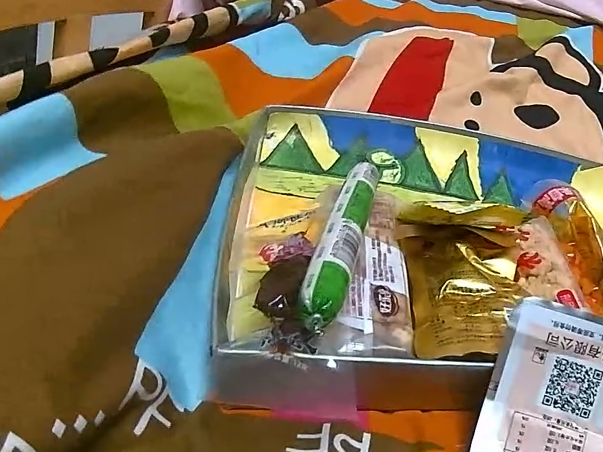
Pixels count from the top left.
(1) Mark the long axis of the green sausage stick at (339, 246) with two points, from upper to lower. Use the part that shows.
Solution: (367, 162) and (313, 332)
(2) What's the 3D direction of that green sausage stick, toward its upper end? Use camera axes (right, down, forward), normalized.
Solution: (0.22, -0.49, 0.85)
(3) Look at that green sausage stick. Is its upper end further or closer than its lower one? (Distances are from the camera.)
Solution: further
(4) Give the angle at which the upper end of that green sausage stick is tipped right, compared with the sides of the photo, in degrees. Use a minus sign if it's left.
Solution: 18
